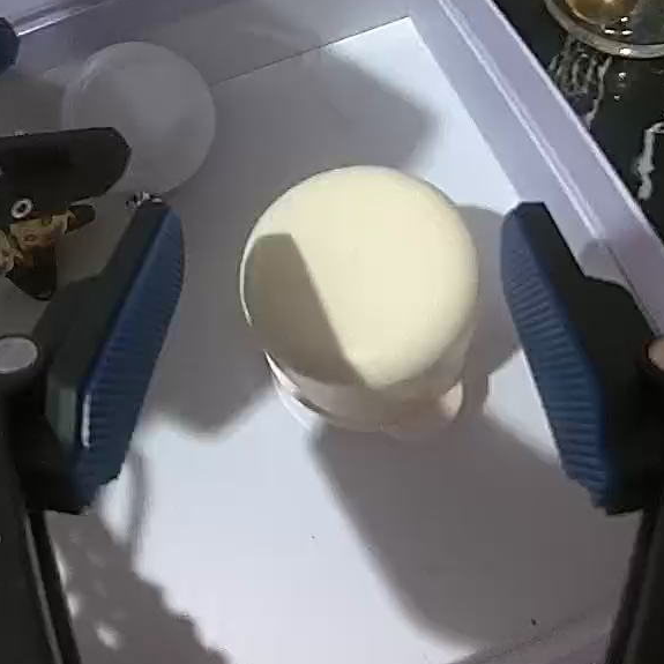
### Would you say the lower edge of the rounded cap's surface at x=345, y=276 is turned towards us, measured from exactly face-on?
yes

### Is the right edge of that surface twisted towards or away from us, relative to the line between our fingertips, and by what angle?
towards us by 10°

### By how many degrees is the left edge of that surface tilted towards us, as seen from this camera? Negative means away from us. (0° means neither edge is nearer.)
-10

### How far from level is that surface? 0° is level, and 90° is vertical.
4°

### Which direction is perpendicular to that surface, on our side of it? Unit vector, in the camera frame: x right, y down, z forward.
[-0.17, -0.27, -0.95]

